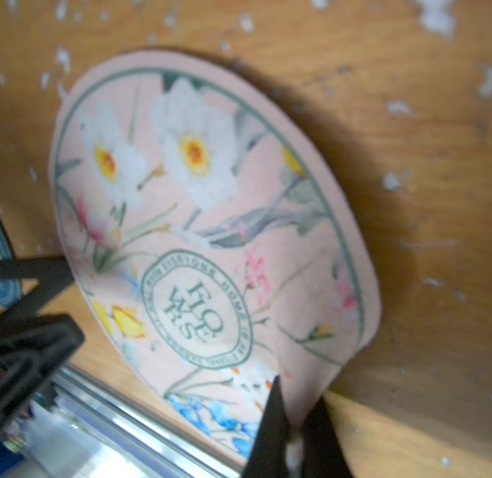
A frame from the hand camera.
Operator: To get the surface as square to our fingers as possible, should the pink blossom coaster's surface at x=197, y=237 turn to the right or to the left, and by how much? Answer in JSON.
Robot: {"turn": "right", "degrees": 25}
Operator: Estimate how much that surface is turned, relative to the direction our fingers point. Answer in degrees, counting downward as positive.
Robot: -1
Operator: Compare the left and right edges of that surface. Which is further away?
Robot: the left edge
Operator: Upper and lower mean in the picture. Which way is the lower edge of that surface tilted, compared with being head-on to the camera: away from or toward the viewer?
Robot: away
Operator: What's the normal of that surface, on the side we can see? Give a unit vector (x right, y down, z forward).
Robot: (-0.55, 0.39, -0.74)
